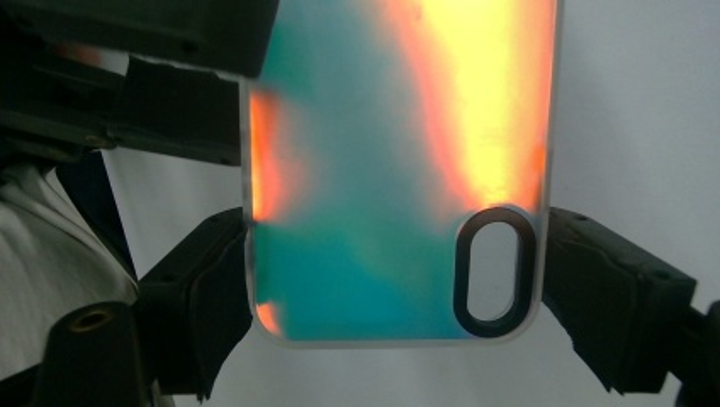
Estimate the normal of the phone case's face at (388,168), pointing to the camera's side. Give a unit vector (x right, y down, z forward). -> (0.02, 0.13, -0.99)
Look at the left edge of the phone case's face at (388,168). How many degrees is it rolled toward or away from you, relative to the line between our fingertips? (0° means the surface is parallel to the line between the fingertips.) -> Toward me by 1 deg
